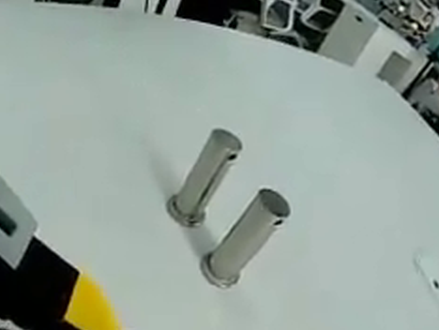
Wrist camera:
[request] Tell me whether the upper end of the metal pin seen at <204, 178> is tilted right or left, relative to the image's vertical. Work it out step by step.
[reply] Ends: upper <230, 133>; lower <179, 222>
Result: Right
